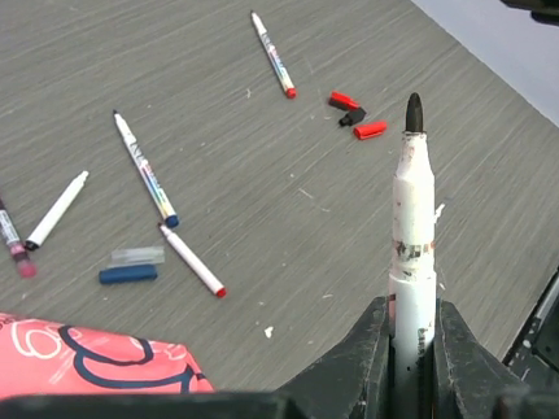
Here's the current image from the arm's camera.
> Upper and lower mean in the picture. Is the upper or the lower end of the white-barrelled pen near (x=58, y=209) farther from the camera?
The upper end
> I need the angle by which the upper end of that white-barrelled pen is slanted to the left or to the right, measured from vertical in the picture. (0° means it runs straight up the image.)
To the right by 37°
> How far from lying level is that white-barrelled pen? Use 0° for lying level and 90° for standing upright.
2°
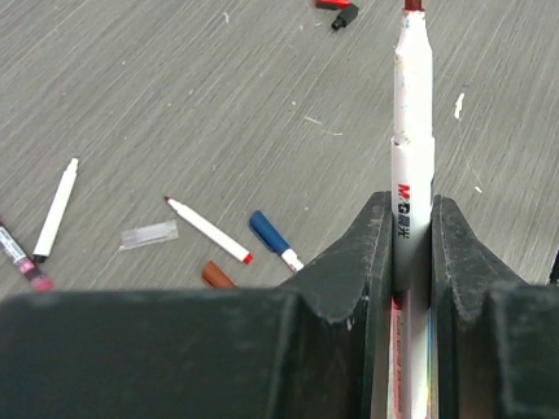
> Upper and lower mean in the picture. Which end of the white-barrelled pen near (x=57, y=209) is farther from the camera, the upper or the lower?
The upper end
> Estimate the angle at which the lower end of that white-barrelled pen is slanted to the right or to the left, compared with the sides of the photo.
To the left by 20°
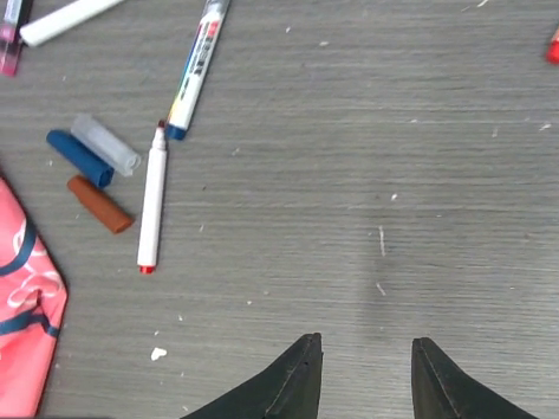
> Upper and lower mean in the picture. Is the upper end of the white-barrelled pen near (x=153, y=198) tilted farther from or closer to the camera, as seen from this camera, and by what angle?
0°
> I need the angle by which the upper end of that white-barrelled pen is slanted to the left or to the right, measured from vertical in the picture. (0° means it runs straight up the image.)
To the right by 6°
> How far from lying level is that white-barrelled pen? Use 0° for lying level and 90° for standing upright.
1°
